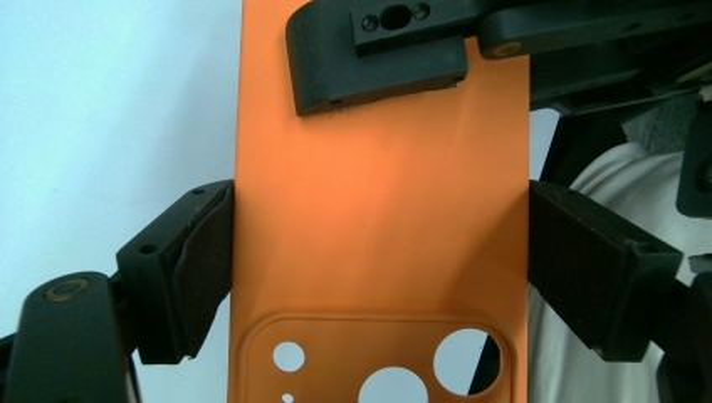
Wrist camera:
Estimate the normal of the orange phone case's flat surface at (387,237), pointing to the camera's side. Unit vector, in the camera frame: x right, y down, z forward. x=-0.03, y=0.04, z=-1.00
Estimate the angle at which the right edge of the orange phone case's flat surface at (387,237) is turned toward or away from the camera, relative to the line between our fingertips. toward the camera by 2°
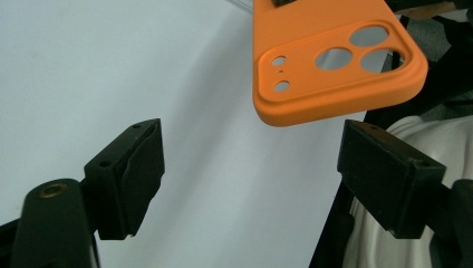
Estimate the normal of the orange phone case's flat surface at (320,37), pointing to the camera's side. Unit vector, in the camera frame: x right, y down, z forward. x=-0.35, y=-0.57, z=-0.74
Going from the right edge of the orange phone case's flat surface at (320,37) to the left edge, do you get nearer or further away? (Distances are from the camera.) further away
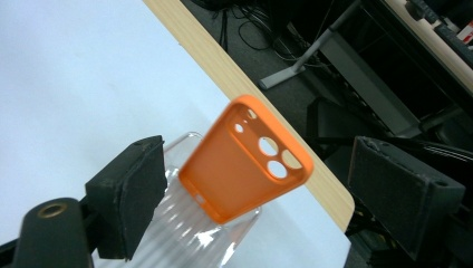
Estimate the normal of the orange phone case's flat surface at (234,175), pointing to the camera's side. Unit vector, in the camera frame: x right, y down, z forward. x=-0.56, y=0.47, z=-0.68
